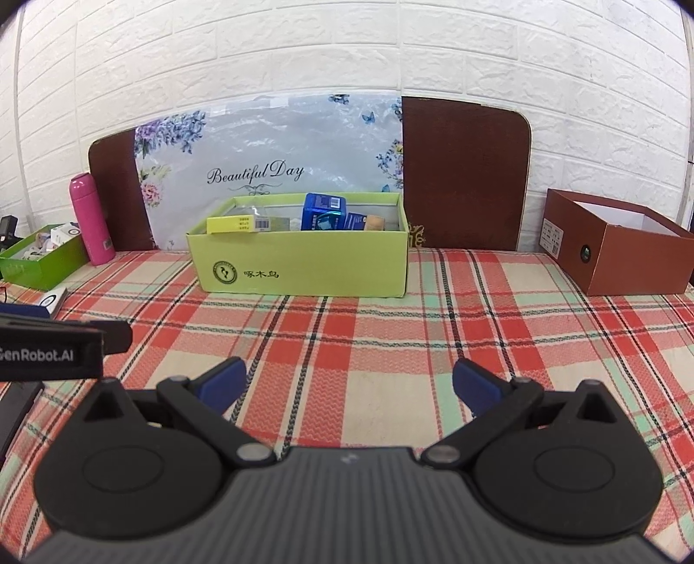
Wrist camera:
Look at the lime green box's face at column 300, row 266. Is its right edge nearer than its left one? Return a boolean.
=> True
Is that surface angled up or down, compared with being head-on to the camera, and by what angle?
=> 28 degrees down
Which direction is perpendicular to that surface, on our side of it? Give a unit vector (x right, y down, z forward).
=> [-0.09, 0.49, -0.87]
